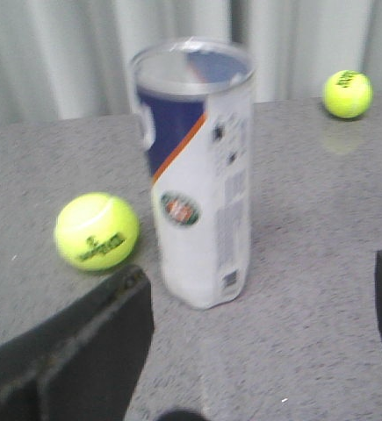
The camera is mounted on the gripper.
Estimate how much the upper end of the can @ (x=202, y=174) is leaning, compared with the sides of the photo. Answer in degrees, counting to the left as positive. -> 3
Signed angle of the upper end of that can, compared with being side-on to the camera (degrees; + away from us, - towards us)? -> -43
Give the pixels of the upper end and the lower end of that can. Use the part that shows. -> (x=195, y=37) and (x=208, y=308)
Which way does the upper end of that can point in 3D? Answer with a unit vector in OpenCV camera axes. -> x=-0.06, y=-0.73, z=-0.68
